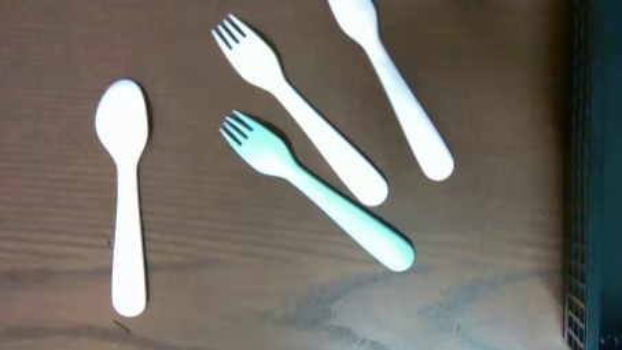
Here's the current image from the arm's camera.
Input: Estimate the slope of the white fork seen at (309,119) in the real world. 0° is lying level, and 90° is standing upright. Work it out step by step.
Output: Ends: lower (383,201); upper (220,22)
Axis, upper to lower (right, down, forward): x=0.65, y=0.73, z=-0.22
Up: x=-0.26, y=-0.06, z=-0.96
Result: 0°
